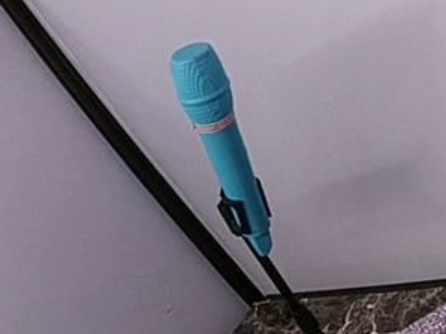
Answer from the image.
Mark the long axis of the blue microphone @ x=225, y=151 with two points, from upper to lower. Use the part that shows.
x=188, y=45 and x=263, y=256
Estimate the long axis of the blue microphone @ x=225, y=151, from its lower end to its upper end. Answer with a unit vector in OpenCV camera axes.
[-0.29, -0.77, -0.57]
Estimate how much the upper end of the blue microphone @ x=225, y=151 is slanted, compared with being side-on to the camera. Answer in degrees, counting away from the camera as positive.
-35
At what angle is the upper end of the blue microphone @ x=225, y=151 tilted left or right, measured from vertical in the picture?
Left by 20 deg
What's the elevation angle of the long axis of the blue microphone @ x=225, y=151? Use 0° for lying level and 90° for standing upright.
61 deg
